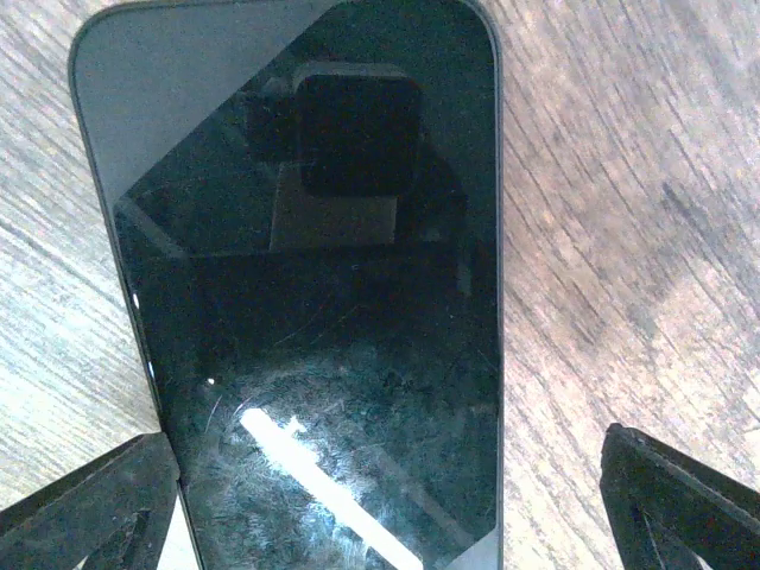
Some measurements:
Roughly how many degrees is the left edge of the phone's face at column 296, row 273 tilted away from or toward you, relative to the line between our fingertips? toward me by 6 deg
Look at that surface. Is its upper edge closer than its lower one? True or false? true
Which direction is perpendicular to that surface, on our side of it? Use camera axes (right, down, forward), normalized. x=0.10, y=0.26, z=-0.96
